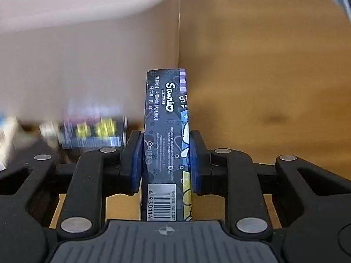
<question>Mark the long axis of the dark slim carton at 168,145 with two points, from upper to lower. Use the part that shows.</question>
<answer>169,68 and 167,221</answer>
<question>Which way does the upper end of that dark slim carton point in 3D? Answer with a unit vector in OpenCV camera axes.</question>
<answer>x=0.00, y=-0.84, z=0.54</answer>
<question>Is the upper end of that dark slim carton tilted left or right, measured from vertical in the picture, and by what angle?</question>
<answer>right by 1°</answer>
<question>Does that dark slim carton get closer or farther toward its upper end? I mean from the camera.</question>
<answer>farther</answer>
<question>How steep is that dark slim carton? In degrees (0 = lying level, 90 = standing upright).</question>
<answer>5°</answer>
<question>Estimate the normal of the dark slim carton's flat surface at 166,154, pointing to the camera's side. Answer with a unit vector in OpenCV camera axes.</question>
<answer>x=-0.02, y=-0.54, z=-0.84</answer>
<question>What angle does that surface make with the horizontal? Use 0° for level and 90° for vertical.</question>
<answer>5°</answer>
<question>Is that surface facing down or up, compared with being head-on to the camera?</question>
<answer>up</answer>
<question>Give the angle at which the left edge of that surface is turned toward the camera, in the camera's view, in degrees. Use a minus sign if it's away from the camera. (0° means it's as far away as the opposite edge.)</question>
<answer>-3</answer>
